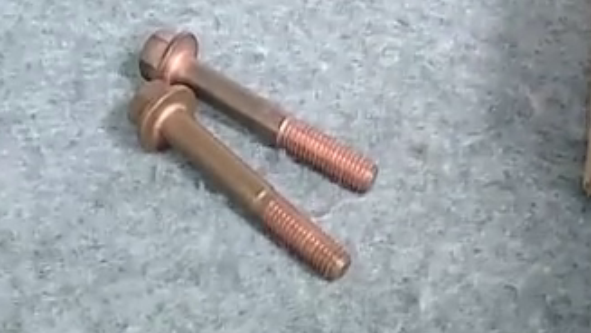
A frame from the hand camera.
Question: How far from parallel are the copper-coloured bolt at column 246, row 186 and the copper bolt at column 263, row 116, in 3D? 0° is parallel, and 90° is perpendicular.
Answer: 12 deg.

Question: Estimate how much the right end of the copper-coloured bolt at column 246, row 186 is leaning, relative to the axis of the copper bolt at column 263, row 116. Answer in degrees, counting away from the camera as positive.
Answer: -8

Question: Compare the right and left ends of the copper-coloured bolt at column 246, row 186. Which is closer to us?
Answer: The right end.

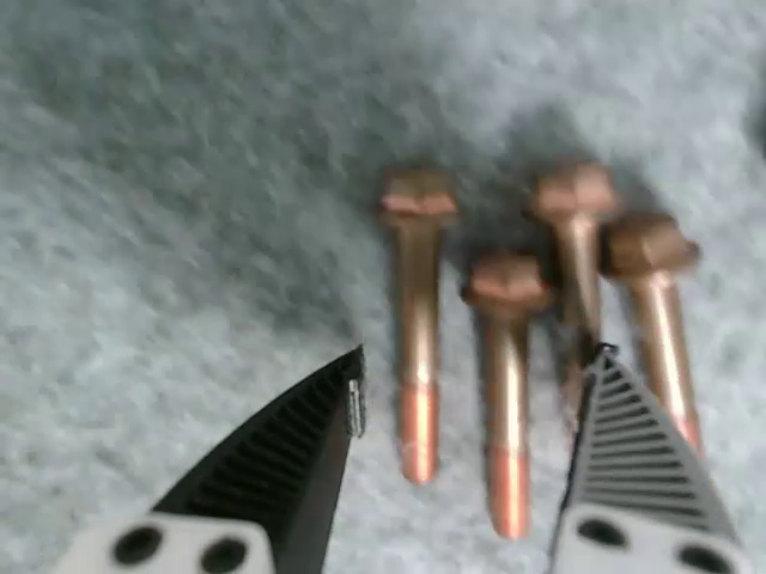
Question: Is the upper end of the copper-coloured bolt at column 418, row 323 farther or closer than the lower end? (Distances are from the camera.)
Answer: Closer.

